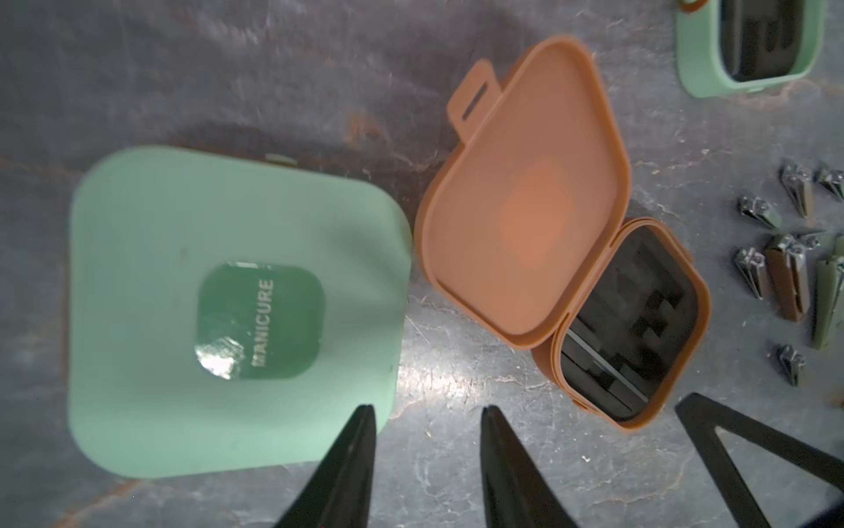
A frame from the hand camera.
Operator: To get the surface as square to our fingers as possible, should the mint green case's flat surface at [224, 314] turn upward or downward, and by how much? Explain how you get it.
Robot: Normal (right, down, forward): (0.29, 0.17, -0.94)
Fingers: (0.01, -0.47, 0.88)
Result: Turn it 18 degrees downward.
